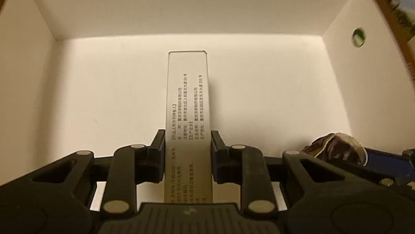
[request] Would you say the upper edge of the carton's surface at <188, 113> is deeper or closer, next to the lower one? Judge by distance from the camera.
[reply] deeper
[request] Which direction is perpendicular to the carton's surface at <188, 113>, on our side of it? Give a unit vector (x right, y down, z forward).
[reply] (0.08, -0.31, -0.95)
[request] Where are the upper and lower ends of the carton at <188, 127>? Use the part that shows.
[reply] <188, 50> and <187, 203>
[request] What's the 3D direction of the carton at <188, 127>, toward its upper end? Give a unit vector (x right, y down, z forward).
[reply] (-0.02, -0.95, 0.30)
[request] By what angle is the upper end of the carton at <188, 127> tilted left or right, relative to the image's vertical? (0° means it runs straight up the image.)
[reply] 0 degrees
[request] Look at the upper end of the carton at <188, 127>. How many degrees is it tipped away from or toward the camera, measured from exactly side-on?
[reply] 17 degrees away from the camera
